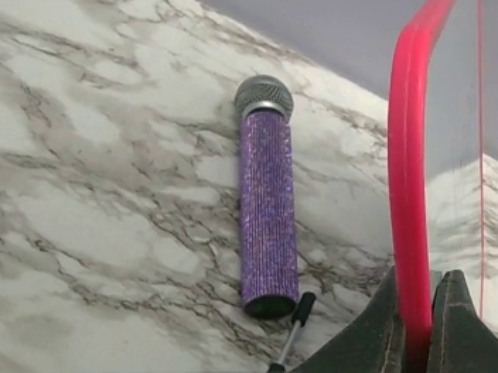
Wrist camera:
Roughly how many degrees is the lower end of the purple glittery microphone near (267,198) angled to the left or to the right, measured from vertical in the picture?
right by 2°
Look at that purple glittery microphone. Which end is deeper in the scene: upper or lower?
upper
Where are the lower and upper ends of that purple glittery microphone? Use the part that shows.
(271,318) and (263,75)
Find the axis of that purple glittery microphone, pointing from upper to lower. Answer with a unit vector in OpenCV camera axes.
x=0.00, y=0.74, z=-0.67
